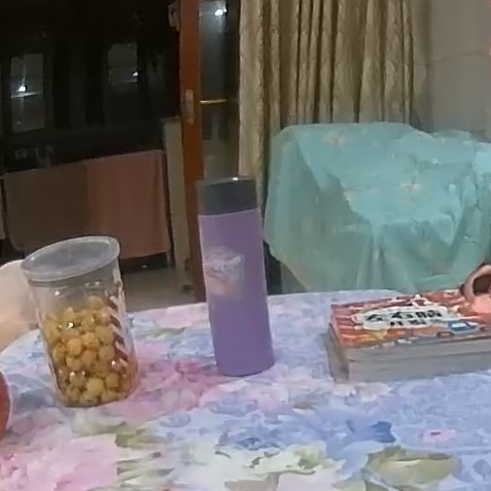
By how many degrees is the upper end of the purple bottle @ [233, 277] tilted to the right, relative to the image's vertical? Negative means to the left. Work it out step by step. Ends: upper [224, 178]; lower [246, 376]
Result: -6
